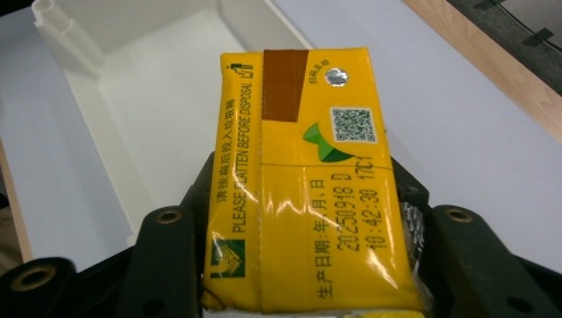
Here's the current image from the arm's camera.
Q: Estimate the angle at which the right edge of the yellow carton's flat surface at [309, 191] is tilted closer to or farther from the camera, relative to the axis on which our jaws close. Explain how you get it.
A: Normal (right, down, forward): (-0.04, -0.42, -0.91)
Line between the fingertips: (1.00, 0.01, 0.01)
Result: 3° closer
